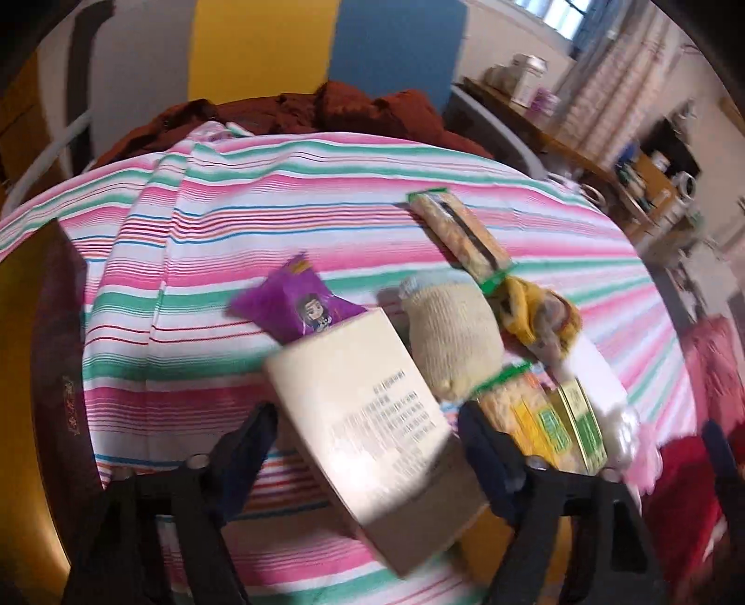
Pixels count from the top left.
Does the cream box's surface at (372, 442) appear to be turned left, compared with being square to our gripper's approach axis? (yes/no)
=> No
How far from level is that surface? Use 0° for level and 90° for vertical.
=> 6 degrees
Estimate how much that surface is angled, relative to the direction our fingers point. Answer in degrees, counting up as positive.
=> 38
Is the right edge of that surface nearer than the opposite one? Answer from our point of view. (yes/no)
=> No
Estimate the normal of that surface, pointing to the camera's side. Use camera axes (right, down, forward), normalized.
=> (0.30, -0.44, -0.85)
